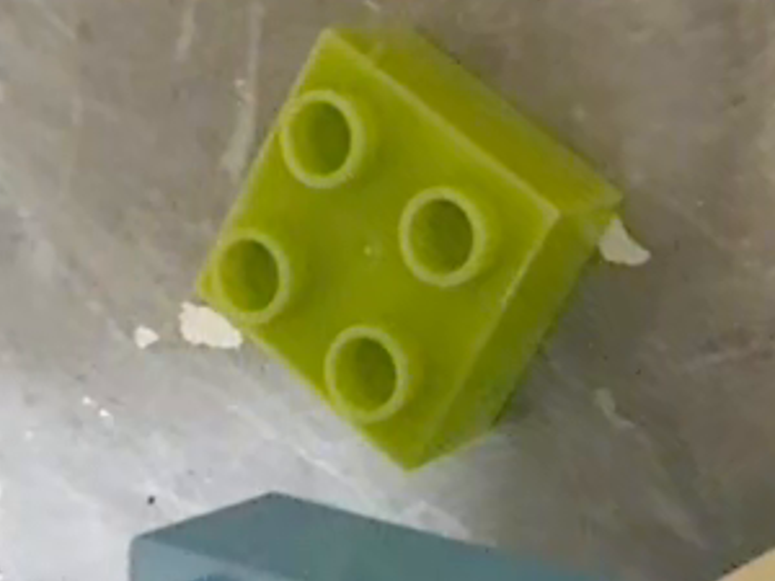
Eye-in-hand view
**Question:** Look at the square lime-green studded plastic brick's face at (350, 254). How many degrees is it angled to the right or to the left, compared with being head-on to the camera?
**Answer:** 22 degrees to the left.

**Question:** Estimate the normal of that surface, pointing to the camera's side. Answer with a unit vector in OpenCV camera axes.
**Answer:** [-0.35, 0.09, -0.93]

